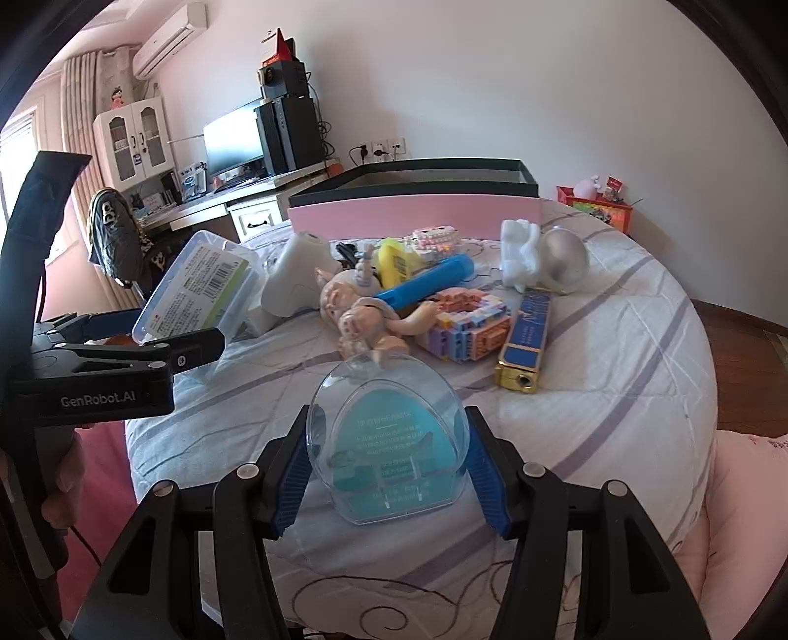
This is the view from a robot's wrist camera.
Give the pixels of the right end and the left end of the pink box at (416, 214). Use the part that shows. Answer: (543, 212) and (290, 230)
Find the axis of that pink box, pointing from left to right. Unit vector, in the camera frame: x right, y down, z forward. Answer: (0.93, 0.03, -0.36)
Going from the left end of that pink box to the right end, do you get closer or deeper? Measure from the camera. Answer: Closer.
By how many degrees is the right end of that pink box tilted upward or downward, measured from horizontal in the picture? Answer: Upward by 4 deg.
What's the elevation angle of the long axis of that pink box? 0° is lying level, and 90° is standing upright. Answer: 4 deg.
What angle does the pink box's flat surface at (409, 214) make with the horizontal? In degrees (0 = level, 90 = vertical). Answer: 89 deg.
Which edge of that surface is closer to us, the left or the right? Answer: The right edge.
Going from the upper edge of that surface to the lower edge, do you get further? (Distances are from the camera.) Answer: Yes.
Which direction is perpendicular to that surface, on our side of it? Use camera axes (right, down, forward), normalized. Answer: (-0.31, 0.58, -0.75)
